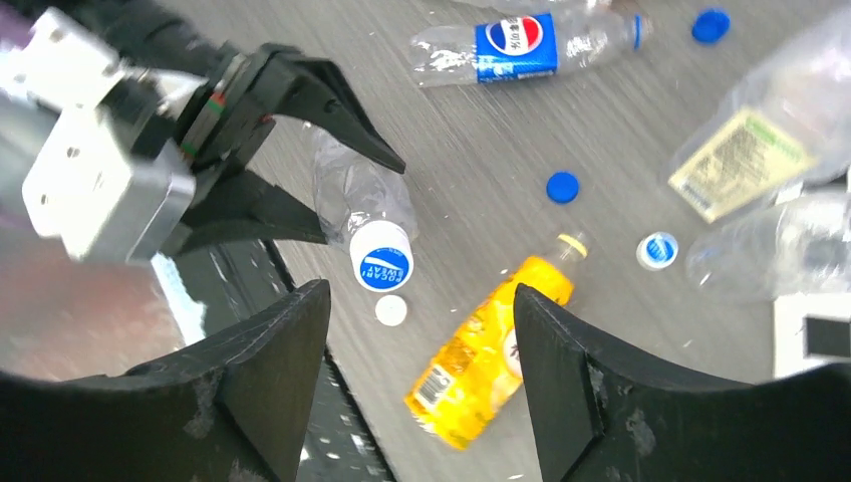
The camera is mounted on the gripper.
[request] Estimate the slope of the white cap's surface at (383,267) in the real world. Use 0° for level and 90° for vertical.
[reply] 47 degrees
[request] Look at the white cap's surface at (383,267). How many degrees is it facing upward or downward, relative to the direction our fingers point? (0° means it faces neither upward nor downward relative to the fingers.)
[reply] up by 20 degrees
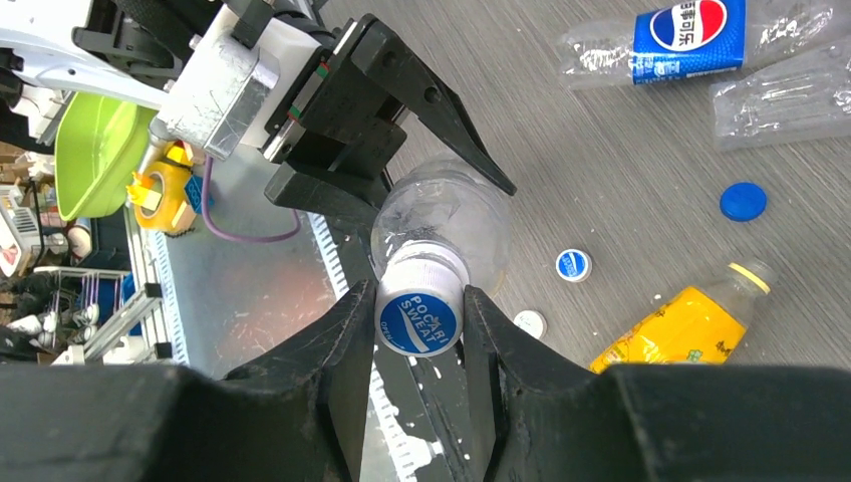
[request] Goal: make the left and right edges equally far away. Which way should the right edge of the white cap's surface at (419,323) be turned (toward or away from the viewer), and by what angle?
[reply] turn it away from the viewer by 2 degrees
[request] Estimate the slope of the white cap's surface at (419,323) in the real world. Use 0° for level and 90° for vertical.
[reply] 43 degrees
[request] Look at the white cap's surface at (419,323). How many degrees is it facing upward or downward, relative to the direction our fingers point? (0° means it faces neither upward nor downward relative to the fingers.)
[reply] up by 27 degrees
